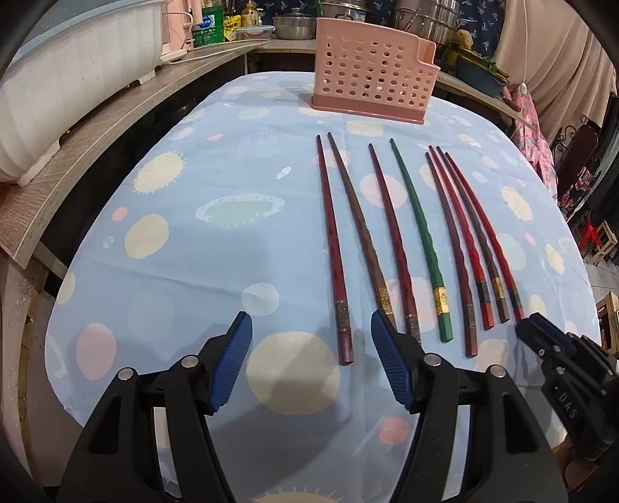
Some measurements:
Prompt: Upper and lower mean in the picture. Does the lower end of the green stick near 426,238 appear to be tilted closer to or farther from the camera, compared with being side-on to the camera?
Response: closer

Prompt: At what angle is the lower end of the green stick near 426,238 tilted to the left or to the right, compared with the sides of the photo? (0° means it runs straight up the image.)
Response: right by 15 deg

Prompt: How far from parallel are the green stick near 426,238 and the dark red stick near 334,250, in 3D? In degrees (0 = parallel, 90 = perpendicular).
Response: 6 deg

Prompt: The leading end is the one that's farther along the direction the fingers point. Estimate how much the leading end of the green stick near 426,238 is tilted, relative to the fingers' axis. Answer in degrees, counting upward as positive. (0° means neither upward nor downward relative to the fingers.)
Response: 41

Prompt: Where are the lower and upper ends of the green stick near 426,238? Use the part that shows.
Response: 446,342 and 390,138

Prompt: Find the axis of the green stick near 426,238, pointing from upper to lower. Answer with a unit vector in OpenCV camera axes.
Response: [-0.04, 0.84, -0.55]

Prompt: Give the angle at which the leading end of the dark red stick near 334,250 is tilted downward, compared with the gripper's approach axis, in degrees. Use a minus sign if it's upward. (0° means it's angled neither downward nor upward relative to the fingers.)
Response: -42

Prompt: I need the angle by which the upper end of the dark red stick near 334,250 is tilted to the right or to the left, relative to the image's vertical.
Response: left by 7 deg

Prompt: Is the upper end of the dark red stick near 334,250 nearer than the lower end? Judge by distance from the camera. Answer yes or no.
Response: no

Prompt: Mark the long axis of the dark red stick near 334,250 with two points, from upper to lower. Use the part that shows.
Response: 318,135 and 347,365

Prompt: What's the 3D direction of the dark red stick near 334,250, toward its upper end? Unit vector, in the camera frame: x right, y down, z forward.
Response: [-0.05, -0.84, 0.54]

